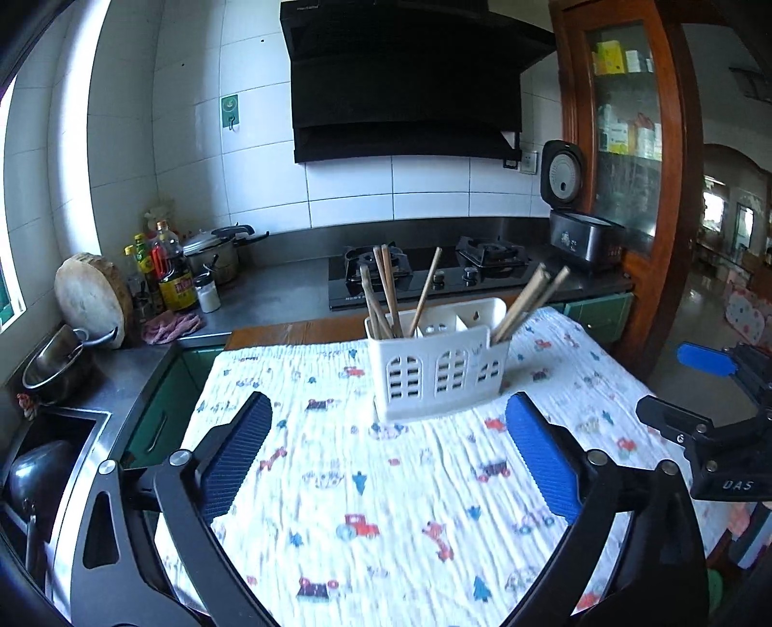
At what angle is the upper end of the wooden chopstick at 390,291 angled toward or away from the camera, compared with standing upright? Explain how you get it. Ends: upper 382,244; lower 398,338
Axis, lower to upper (right, down, forward): x=-0.15, y=-0.85, z=-0.50
Up: x=-0.06, y=-0.88, z=-0.46
Result: 3° toward the camera.
